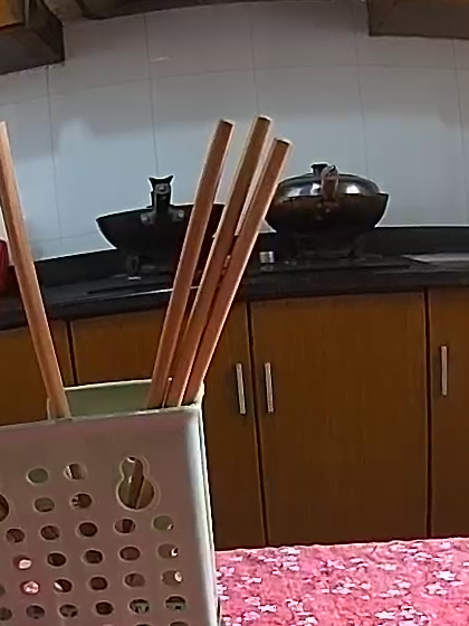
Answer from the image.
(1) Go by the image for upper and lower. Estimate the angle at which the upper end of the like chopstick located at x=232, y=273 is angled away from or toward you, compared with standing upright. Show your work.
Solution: Ends: upper x=284, y=139; lower x=184, y=408
Axis, lower to upper (right, down, forward): (0.32, -0.87, -0.38)
Up: (-0.07, -0.99, -0.09)
Result: toward by 19°
